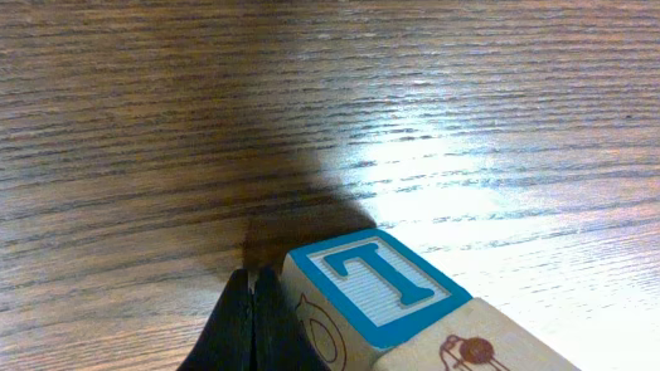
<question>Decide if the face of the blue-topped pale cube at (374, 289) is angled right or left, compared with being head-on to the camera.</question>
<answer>right</answer>
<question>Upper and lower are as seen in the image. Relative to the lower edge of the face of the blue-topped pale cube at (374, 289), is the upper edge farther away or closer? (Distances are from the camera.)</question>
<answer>farther away</answer>
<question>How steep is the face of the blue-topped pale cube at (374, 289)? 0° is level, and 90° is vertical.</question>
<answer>89 degrees</answer>
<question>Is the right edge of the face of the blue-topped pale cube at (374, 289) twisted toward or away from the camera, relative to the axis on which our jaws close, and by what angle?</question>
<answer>2 degrees away</answer>
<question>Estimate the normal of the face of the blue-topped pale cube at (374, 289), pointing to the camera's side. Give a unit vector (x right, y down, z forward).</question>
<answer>(0.11, -0.87, -0.47)</answer>
